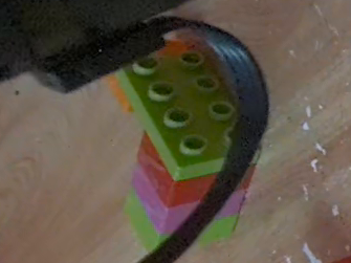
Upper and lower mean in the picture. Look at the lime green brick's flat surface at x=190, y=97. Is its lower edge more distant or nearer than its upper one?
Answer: Nearer.
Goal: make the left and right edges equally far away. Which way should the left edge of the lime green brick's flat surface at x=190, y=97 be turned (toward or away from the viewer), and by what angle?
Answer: Turn it away from the viewer by 4 deg.
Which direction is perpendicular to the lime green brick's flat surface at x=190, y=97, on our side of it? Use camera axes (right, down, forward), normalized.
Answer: (0.04, -0.59, -0.81)
